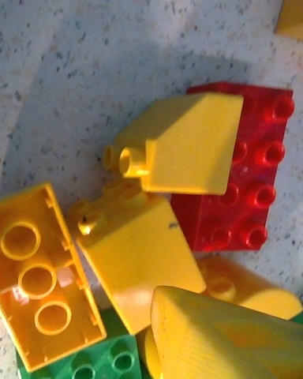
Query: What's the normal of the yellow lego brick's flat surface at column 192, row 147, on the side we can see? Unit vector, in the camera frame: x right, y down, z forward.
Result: [0.45, 0.19, -0.87]
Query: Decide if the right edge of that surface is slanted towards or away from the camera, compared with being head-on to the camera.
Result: Away from the camera
